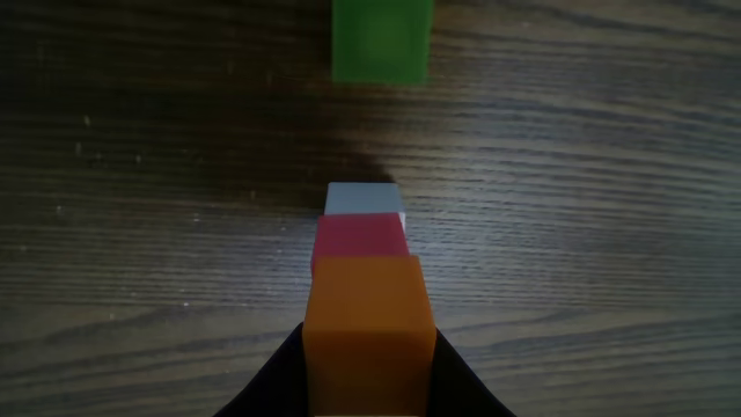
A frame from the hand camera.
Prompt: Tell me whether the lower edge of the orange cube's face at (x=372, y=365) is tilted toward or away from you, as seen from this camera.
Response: Away

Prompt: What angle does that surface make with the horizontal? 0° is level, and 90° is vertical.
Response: 7°

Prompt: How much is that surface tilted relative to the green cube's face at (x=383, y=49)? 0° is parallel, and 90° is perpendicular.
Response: 7°

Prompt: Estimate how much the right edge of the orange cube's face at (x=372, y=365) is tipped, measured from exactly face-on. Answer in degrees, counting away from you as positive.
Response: -1

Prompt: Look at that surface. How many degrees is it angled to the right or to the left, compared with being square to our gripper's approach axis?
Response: 1° right

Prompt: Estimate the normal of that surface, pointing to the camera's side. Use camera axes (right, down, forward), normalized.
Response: (-0.02, 0.33, -0.94)

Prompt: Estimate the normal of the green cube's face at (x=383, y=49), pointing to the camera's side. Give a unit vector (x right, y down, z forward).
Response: (0.08, 0.39, -0.92)

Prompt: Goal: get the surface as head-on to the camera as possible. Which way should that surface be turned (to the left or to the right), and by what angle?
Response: Turn it 7° left

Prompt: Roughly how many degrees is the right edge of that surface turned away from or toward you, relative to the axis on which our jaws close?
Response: 7° away

